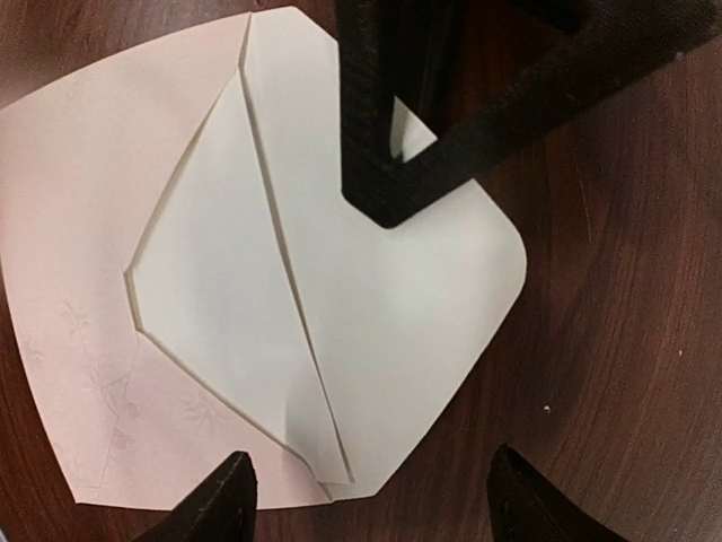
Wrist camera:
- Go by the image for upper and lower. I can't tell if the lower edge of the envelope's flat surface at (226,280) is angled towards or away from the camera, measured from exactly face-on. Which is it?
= away from the camera
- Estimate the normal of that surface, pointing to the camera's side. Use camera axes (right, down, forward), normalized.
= x=0.04, y=0.15, z=-0.99
